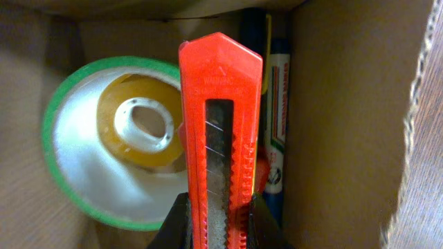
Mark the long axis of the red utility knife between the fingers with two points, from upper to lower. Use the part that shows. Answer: 221,33 and 221,248
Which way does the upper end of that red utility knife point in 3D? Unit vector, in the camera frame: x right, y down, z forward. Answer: x=0.00, y=-0.93, z=-0.36
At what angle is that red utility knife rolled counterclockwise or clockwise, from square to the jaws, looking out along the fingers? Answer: 1° CCW.
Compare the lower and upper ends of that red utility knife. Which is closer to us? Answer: Upper.
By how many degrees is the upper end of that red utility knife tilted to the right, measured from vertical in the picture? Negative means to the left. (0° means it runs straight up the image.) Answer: 0
